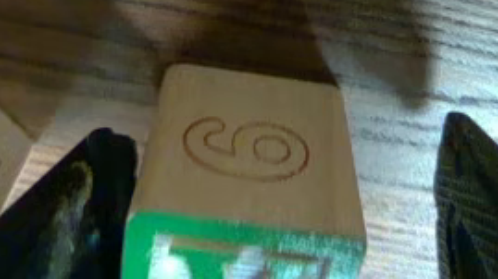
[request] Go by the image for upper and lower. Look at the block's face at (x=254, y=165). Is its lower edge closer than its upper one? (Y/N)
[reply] Y
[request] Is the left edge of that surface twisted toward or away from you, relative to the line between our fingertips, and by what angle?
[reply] 9 degrees toward
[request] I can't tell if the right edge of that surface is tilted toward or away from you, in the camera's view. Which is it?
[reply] away
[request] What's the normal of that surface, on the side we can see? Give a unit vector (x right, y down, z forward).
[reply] [0.15, -0.72, -0.68]
